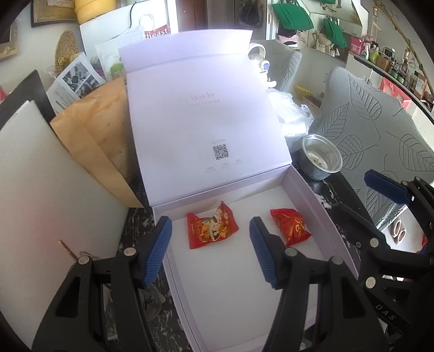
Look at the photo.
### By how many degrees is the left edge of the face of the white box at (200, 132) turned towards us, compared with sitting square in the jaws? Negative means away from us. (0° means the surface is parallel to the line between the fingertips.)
8

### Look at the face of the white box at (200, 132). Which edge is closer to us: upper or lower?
lower

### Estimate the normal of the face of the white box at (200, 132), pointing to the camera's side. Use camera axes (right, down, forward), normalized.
[0.19, -0.07, -0.98]

